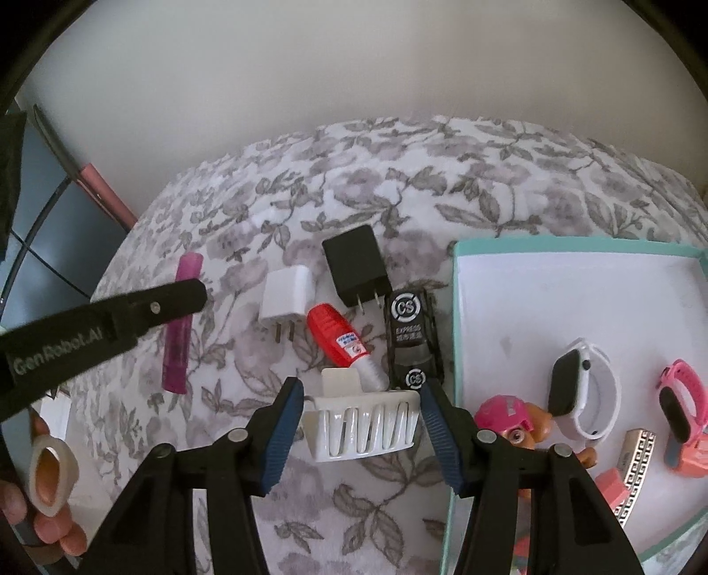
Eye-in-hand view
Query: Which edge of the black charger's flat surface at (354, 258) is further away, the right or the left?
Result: the left edge
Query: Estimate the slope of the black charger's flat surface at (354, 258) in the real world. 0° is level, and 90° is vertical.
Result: 7°
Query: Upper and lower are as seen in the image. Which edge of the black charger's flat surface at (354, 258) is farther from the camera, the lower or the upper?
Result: the upper edge
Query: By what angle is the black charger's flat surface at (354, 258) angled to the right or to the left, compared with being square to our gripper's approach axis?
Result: 18° to the left
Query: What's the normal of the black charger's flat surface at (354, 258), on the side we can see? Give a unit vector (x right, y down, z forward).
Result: x=-0.26, y=-0.44, z=-0.86
